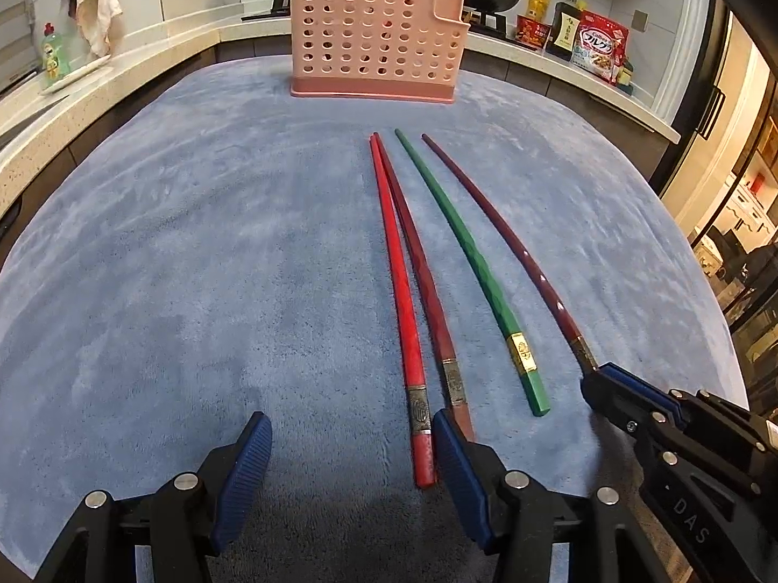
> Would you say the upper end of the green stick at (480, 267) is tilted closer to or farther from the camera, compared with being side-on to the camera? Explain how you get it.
Ends: upper (395, 130); lower (544, 414)
Axis, lower to upper (right, down, forward): [-0.25, -0.79, 0.56]
Result: Farther.
